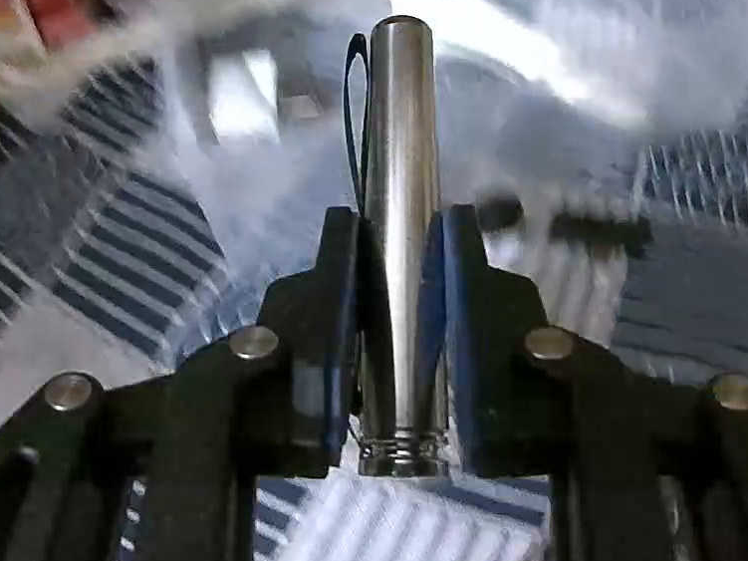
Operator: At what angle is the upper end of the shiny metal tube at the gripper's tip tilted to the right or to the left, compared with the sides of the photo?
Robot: 0°
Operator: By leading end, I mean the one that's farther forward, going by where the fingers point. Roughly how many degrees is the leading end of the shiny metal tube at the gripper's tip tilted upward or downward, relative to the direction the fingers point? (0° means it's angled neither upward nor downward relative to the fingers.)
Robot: up by 38°
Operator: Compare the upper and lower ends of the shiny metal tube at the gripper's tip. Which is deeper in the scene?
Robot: upper
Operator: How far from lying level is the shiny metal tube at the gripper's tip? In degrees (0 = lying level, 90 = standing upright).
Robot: 13°
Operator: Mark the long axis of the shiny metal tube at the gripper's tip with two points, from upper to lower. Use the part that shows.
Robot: <401, 16> and <404, 476>
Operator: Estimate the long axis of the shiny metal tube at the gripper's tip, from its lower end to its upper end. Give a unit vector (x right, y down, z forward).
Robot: x=0.01, y=-0.95, z=0.30
